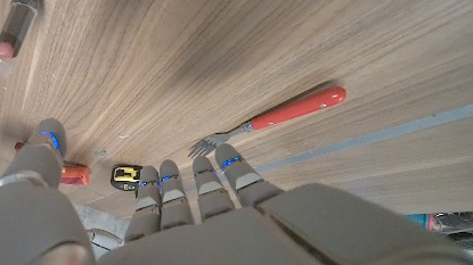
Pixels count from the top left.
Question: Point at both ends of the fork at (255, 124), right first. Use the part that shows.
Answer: (344, 89) and (188, 151)

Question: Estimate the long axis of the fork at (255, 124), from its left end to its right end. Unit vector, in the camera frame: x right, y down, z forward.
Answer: [0.71, -0.27, -0.65]

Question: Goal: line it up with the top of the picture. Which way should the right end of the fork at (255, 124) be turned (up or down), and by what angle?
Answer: Turn it 22 degrees down

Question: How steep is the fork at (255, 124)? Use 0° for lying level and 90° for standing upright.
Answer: 5 degrees

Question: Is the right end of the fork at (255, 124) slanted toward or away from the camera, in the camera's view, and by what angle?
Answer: 40 degrees toward

